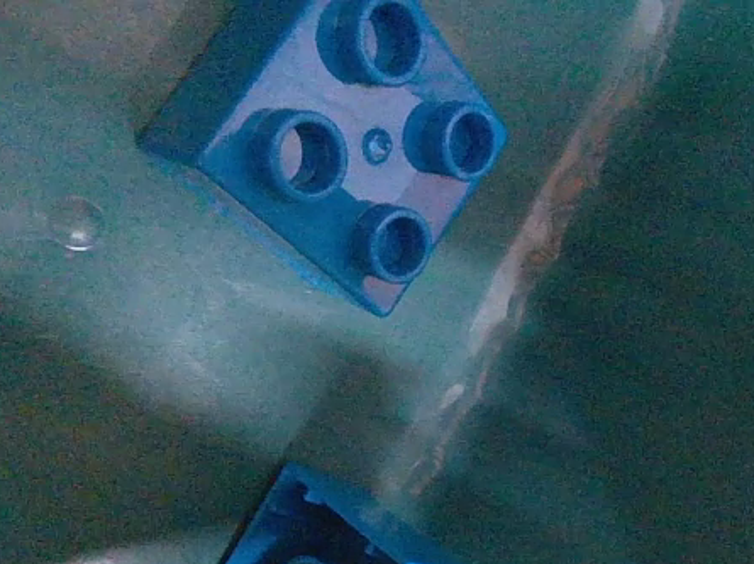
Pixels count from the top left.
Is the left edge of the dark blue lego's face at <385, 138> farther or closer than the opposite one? Closer
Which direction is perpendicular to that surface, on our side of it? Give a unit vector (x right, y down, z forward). (0.54, 0.17, -0.83)
